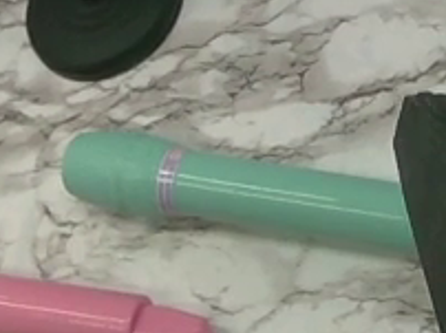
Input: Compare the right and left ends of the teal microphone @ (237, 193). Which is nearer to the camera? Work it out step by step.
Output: Ends: right (417, 222); left (62, 164)
Axis, left to right (right, down, forward): x=0.93, y=0.14, z=-0.33
Result: the right end
